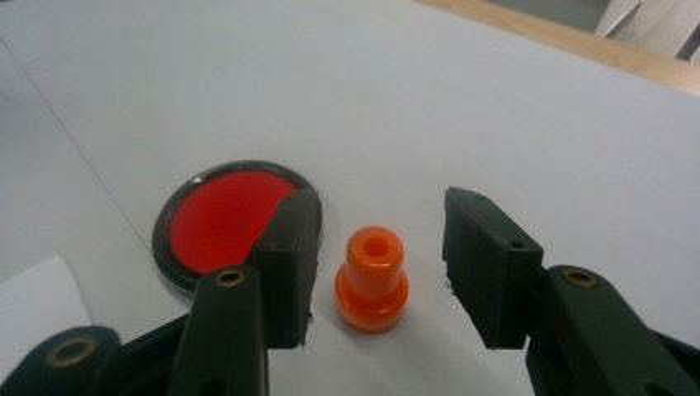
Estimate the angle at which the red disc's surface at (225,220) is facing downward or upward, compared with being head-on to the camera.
40° up

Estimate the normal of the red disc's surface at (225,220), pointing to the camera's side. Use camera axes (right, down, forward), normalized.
[-0.02, -0.66, -0.75]

